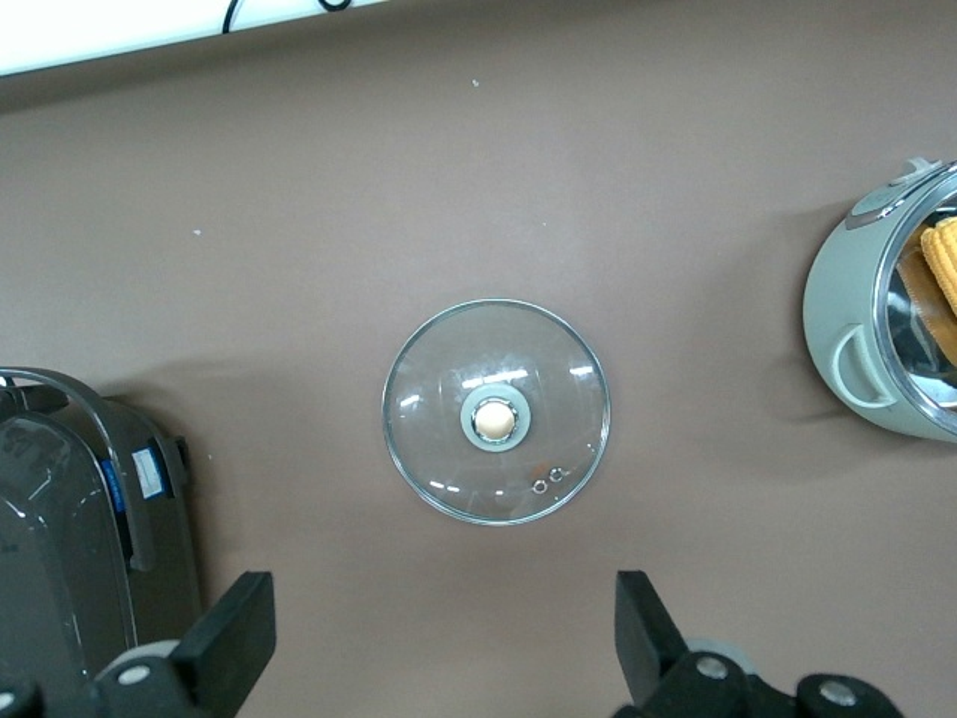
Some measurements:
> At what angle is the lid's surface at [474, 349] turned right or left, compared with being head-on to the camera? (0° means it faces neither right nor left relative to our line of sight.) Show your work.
Normal (right, down, forward): x=-0.06, y=0.02, z=-1.00
Result: Left by 4°
